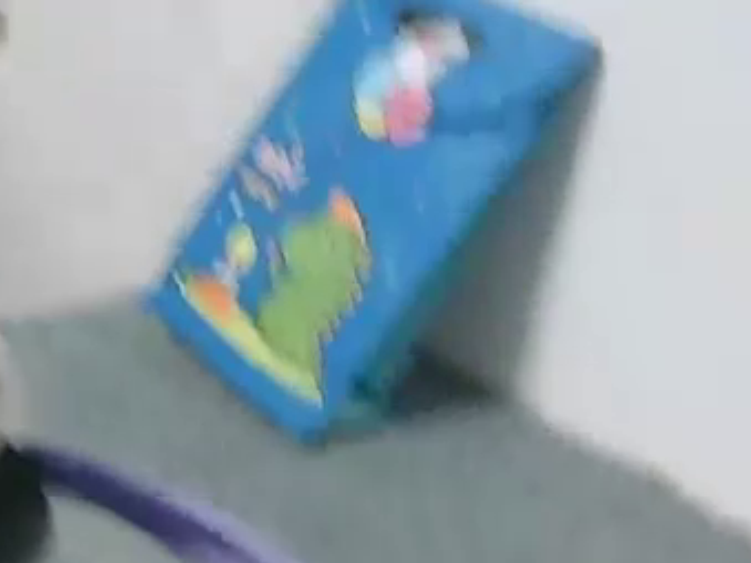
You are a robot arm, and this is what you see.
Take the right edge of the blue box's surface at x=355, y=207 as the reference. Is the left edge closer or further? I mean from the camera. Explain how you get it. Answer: Normal (right, down, forward): x=-0.52, y=-0.36, z=-0.78
Result: Further
